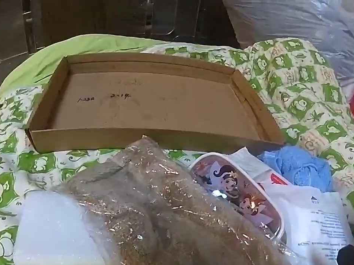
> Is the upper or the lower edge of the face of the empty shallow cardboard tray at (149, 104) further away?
Upper.
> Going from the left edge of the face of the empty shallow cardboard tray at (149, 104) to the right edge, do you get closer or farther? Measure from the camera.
Farther.
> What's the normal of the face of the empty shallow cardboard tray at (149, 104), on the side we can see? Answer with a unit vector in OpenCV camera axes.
(0.22, -0.74, -0.64)
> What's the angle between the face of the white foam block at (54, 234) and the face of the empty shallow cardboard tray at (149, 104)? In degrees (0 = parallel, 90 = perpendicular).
12°.
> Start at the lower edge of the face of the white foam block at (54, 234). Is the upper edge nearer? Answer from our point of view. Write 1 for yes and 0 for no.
0
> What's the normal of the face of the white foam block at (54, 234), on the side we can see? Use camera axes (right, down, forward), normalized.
(0.09, -0.85, -0.52)
